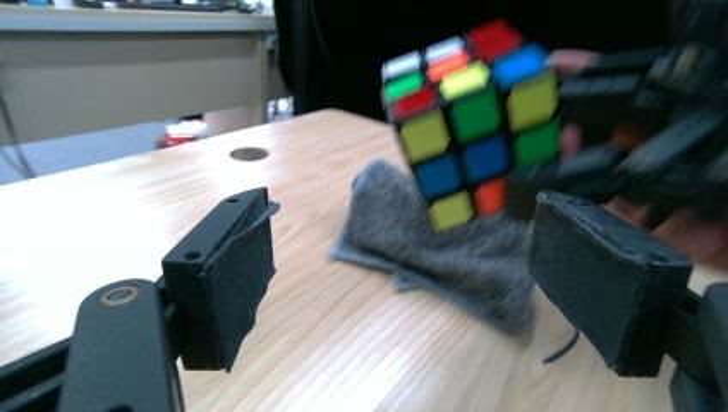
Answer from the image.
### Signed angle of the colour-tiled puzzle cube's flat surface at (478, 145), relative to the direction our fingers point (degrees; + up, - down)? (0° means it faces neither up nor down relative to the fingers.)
-16

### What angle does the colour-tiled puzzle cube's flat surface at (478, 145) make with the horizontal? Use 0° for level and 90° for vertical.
86 deg.

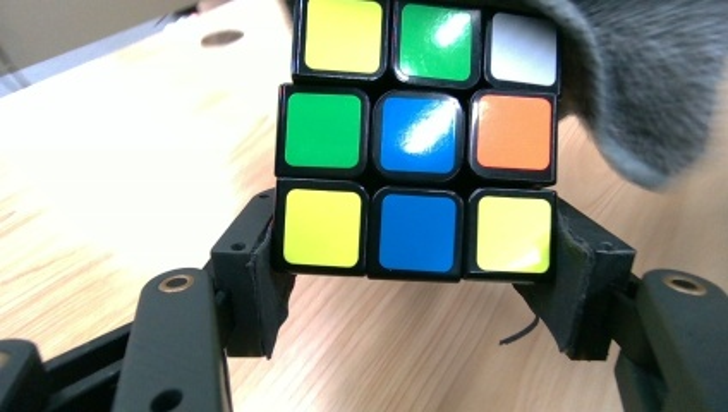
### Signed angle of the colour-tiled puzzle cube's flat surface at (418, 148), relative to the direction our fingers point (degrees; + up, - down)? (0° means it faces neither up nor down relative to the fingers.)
17

